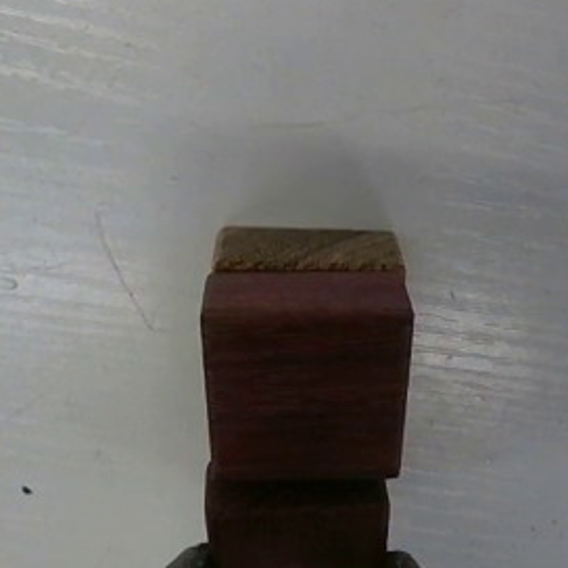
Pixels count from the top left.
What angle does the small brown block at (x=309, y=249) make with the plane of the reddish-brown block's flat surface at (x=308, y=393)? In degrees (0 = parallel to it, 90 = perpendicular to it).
0°
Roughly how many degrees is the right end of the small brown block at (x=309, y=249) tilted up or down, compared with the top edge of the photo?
0°
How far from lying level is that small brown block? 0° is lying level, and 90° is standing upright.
1°
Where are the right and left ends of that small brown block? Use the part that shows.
(x=404, y=250) and (x=213, y=249)
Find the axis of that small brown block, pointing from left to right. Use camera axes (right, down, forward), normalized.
x=1.00, y=0.00, z=-0.01
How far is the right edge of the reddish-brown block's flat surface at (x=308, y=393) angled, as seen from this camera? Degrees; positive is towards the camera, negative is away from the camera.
0
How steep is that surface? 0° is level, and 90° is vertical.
3°
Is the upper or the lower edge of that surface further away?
Lower
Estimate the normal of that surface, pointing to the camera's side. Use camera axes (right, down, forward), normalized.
x=-0.02, y=0.38, z=-0.93
